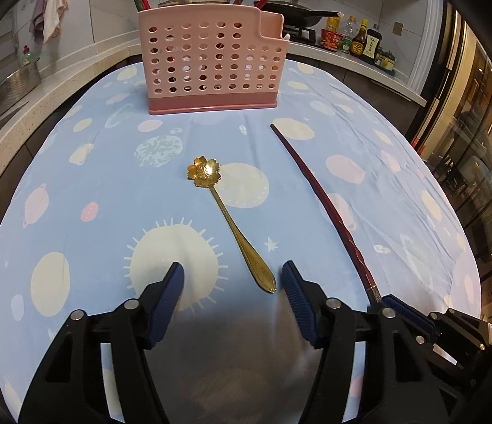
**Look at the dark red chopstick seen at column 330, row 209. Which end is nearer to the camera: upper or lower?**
the lower end

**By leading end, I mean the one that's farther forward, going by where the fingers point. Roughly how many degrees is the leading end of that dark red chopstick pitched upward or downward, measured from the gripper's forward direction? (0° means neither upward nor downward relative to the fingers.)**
upward by 42°

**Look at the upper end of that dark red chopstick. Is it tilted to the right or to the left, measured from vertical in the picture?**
to the left

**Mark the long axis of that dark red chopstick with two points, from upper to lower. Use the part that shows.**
column 271, row 124 and column 376, row 302

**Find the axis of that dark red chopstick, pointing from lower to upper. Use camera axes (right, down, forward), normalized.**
x=-0.32, y=-0.81, z=0.49

